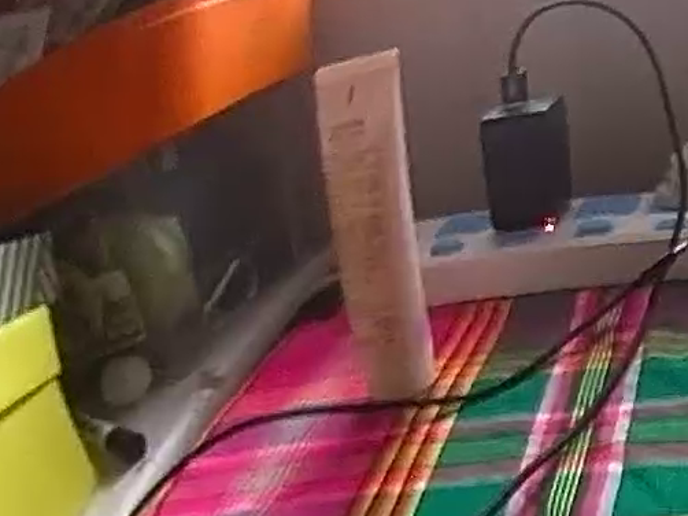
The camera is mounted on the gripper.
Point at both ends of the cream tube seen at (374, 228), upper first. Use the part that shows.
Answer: (357, 57) and (407, 399)
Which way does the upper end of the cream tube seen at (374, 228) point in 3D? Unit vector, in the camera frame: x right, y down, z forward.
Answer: [-0.25, -0.95, -0.20]
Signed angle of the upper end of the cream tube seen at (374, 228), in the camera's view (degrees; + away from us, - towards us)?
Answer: -11
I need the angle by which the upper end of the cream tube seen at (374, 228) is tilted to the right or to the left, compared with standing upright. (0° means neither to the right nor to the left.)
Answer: to the right by 2 degrees
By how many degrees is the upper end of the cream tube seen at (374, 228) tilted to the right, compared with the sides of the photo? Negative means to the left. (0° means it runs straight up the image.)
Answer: -8
